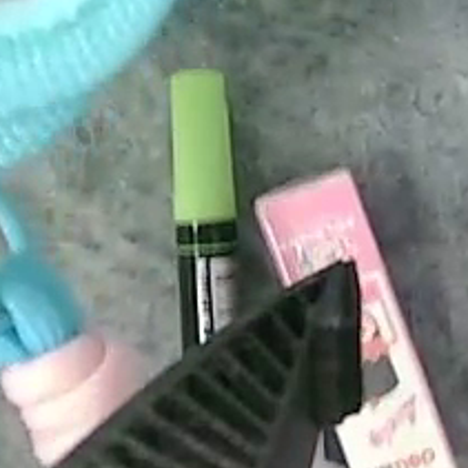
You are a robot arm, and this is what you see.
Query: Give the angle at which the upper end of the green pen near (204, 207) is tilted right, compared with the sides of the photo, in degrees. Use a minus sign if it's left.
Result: -2
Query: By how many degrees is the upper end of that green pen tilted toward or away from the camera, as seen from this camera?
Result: Away from the camera by 2 degrees
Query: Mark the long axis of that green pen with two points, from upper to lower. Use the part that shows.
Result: (200, 69) and (209, 347)
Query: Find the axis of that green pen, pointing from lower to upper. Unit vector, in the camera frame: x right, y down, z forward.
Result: x=-0.04, y=-1.00, z=0.01
